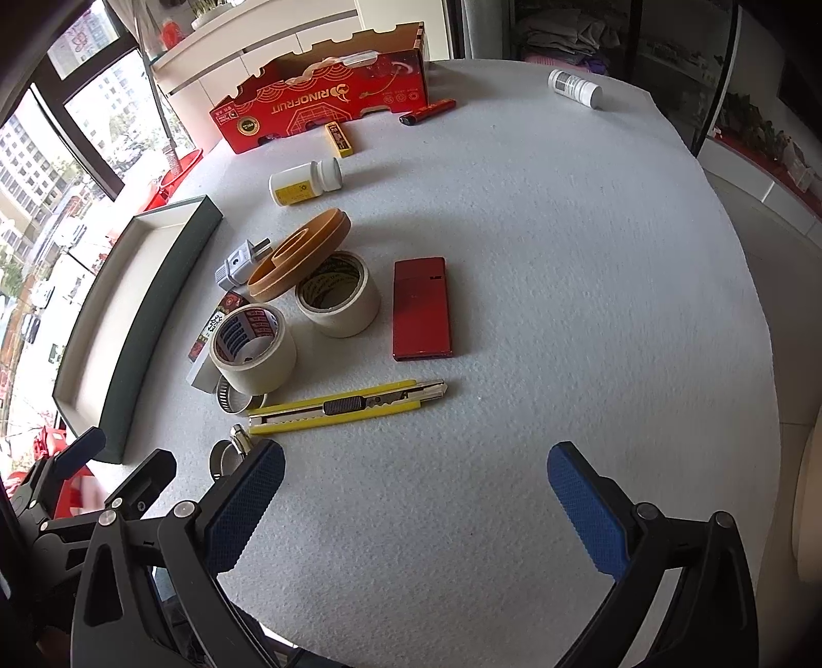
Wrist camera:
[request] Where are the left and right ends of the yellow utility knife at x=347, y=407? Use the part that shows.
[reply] x=247, y=425 and x=446, y=386
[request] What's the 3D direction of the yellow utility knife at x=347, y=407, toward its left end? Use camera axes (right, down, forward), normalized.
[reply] (-0.97, 0.22, 0.07)
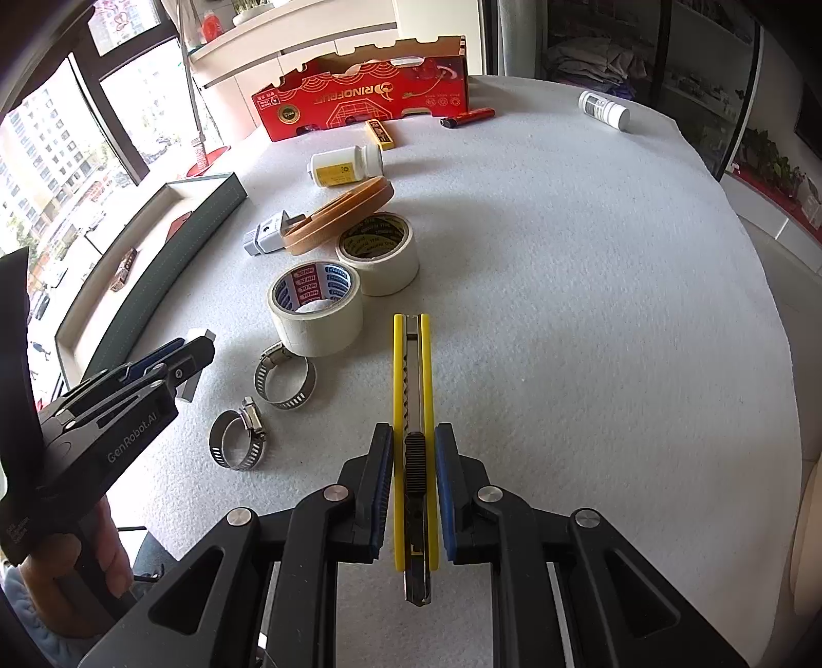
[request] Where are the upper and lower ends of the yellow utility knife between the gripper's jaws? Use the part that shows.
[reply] x=412, y=313 and x=415, y=606
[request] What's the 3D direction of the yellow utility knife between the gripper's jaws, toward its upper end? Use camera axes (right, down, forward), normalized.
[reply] (0.00, -0.86, 0.51)
